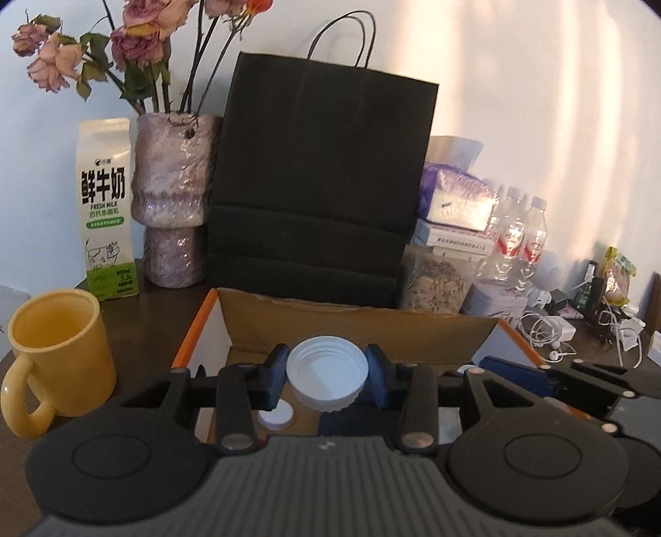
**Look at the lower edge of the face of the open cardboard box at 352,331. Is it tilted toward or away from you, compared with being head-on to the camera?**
Away

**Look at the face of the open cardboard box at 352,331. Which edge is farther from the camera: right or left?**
Right

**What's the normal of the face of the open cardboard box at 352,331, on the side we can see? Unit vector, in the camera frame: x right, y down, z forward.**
[0.09, 0.41, -0.91]

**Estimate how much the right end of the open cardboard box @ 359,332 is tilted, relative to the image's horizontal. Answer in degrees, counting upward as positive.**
-4

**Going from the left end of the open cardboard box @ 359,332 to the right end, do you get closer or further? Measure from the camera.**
Further

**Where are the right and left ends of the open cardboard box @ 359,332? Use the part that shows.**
542,339 and 175,312

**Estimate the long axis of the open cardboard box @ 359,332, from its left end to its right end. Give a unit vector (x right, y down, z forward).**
[0.98, 0.12, 0.15]

